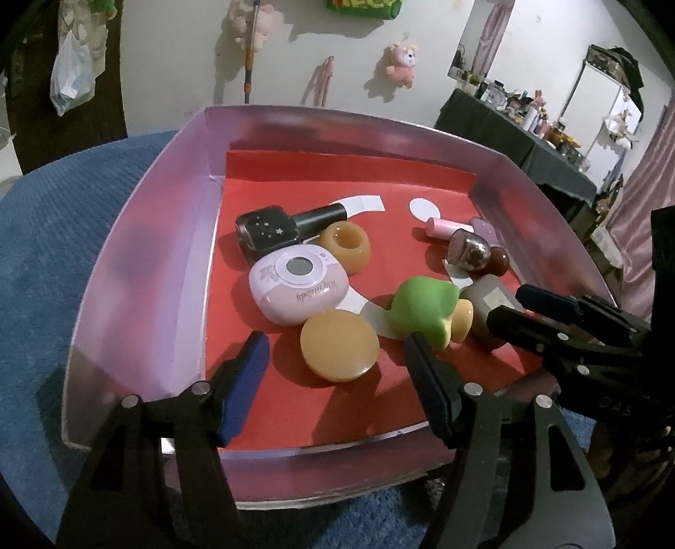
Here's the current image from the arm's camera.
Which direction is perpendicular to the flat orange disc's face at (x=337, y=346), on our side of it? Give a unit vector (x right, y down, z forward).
[0.19, -0.58, -0.79]
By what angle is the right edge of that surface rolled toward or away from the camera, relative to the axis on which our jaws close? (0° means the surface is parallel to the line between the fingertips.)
10 degrees away.
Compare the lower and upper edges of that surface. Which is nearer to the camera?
Lower.
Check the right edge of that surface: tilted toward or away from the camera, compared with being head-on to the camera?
Away.
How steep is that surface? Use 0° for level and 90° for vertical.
1 degree.
